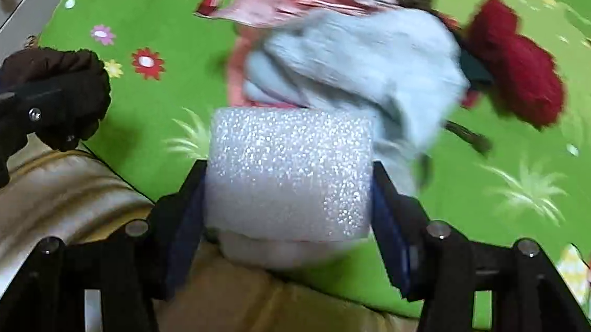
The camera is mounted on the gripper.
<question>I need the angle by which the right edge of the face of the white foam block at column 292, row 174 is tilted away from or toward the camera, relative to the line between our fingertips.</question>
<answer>Toward by 2°.</answer>
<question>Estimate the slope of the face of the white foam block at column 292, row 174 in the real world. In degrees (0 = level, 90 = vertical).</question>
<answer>16°.</answer>
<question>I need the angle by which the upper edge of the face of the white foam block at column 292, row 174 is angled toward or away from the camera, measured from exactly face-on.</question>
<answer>Away by 3°.</answer>
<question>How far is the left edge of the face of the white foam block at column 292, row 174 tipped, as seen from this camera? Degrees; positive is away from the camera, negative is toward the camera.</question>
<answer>1</answer>
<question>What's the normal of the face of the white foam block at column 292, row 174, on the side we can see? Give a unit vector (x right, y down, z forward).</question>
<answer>[0.00, -0.08, -1.00]</answer>
